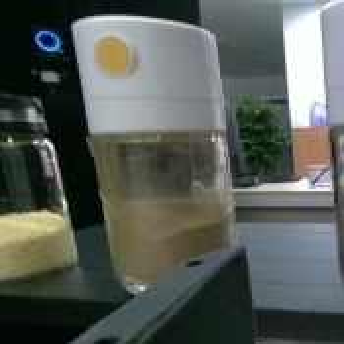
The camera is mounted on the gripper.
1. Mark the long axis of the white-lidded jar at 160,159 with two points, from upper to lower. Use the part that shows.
146,17 and 173,287
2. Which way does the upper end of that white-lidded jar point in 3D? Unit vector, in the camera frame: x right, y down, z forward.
x=-0.05, y=-0.99, z=-0.10
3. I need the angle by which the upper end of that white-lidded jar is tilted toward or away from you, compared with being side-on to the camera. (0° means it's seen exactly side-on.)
Toward by 5 degrees
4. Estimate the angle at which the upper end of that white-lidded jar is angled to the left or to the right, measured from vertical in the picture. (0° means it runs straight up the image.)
Left by 6 degrees
